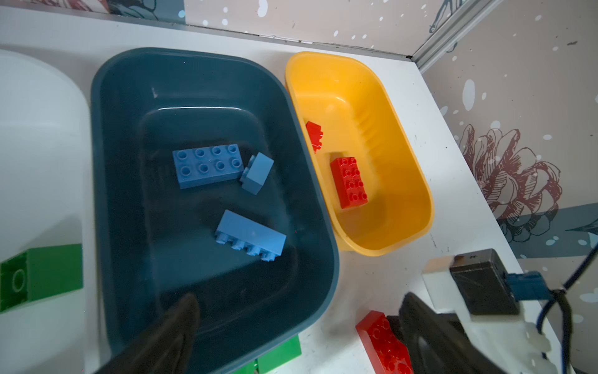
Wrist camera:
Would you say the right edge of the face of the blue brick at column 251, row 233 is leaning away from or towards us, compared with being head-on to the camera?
Away

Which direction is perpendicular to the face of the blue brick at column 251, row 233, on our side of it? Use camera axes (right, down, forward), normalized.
x=0.41, y=-0.31, z=-0.86

